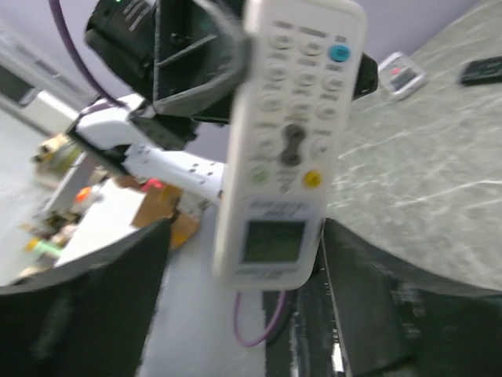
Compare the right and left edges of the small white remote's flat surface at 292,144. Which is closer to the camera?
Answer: Left
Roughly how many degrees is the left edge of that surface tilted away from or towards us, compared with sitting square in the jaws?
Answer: Towards by 16°
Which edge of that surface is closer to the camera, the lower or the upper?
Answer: Upper
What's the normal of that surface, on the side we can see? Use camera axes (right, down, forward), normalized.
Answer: (0.25, 0.33, -0.91)
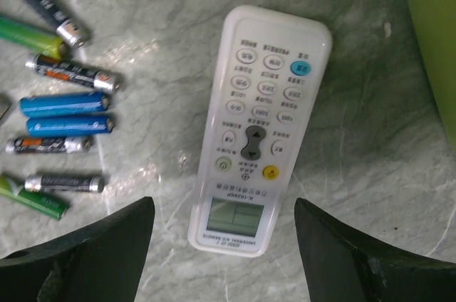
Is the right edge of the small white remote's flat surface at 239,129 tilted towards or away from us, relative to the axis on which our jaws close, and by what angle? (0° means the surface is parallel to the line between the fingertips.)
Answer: Away by 1°
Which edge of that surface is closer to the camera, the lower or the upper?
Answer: Upper
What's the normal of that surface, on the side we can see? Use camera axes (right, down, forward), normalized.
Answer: (-0.01, 0.33, -0.94)
